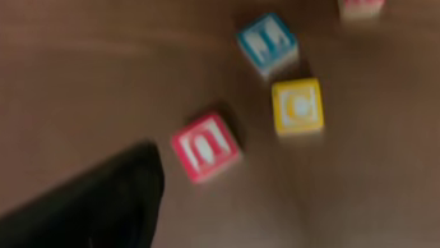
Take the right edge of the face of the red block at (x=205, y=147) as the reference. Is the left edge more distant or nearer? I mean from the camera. More distant
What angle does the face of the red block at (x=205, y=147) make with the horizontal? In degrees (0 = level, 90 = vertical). 1 degree
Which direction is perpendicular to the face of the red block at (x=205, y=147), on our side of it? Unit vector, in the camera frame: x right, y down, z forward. (-0.16, -0.11, -0.98)
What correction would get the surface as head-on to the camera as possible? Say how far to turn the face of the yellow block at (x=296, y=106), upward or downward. Turn it down by 7 degrees
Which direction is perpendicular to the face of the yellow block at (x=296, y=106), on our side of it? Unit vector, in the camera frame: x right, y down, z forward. (-0.17, -0.09, -0.98)
